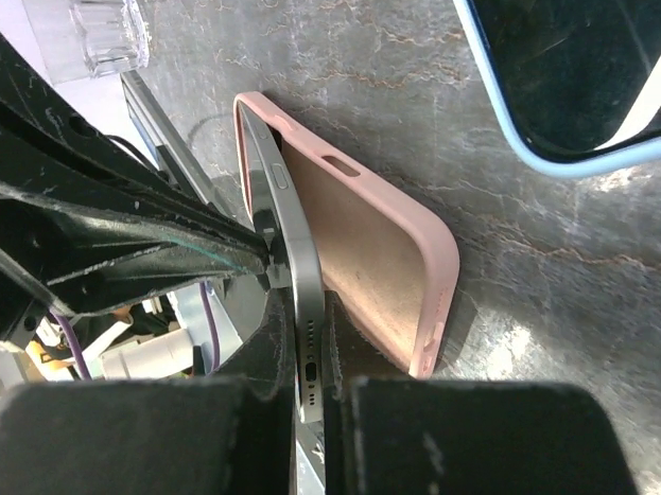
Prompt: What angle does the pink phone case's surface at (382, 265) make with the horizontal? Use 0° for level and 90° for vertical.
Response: 8°.

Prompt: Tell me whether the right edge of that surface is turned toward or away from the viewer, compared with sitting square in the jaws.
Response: Toward.

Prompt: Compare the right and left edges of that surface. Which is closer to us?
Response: Right.

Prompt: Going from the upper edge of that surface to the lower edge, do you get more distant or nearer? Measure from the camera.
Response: More distant.

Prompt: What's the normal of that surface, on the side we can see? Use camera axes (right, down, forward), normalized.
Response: x=-0.85, y=0.39, z=-0.36

